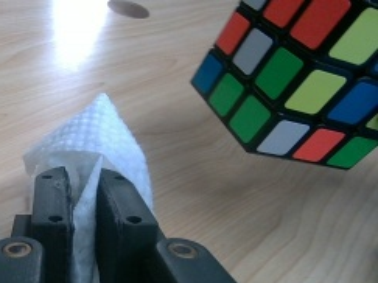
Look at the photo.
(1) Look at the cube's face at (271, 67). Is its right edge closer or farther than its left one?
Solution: closer
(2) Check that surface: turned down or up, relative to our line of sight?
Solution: up
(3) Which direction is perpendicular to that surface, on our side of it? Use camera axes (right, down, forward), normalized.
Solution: (-0.80, -0.15, -0.58)
